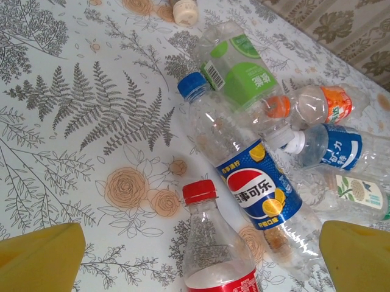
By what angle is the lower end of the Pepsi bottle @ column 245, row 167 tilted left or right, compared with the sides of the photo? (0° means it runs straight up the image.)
35 degrees right
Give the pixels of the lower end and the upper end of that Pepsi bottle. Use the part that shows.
column 318, row 272 and column 182, row 78
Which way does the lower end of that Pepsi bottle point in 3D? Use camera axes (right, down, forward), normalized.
x=0.56, y=0.82, z=-0.11
